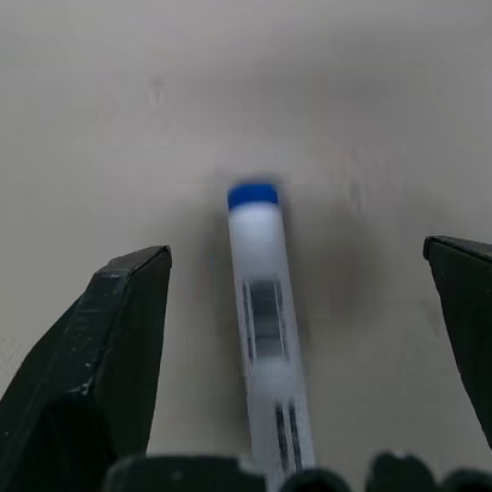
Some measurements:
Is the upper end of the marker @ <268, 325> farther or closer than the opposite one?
Farther.
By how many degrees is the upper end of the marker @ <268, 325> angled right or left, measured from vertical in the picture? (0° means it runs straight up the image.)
6 degrees left.
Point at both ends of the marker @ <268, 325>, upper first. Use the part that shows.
<252, 182> and <286, 488>
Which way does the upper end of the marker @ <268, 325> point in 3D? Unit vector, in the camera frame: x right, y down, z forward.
x=-0.09, y=-0.95, z=0.30
